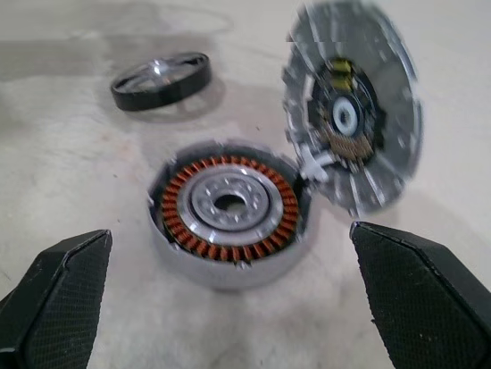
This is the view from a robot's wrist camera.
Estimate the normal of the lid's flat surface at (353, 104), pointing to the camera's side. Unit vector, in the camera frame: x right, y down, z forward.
[-0.75, 0.38, -0.54]
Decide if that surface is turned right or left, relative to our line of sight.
left
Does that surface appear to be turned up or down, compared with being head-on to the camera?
down
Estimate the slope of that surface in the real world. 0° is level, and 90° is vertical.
85 deg
